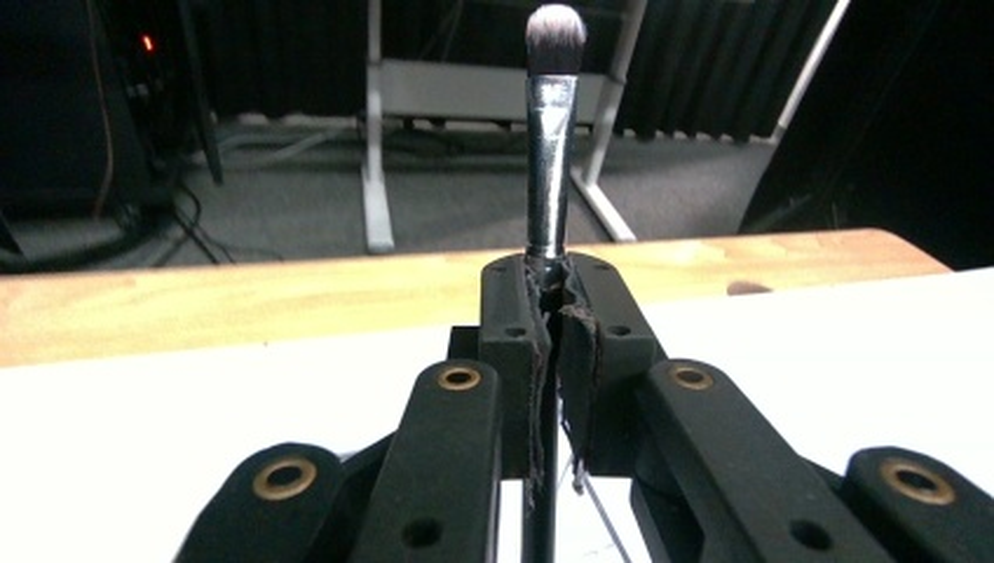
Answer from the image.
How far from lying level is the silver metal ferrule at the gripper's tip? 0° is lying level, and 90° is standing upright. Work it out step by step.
Ends: upper (552, 76); lower (547, 287)
Axis, lower to upper (right, down, forward): [0.01, -0.99, -0.13]
Up: [0.13, -0.81, -0.57]
Result: 62°.

